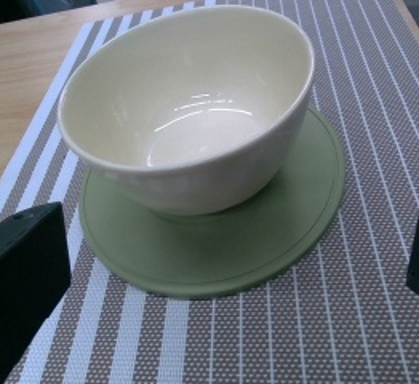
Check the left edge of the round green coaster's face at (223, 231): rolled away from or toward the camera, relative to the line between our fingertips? away from the camera
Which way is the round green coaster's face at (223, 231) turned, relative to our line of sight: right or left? left
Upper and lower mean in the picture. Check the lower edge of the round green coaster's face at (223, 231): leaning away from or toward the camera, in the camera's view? toward the camera
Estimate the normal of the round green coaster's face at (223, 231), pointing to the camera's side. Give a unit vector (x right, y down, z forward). [-0.20, -0.59, -0.78]
